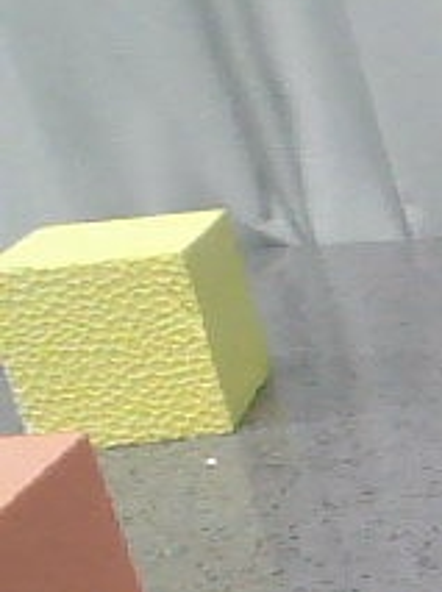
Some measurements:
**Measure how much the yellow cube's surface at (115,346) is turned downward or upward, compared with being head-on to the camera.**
down by 19°

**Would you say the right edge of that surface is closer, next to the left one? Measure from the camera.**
yes

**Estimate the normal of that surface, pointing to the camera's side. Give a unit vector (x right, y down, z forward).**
x=-0.20, y=0.28, z=-0.94

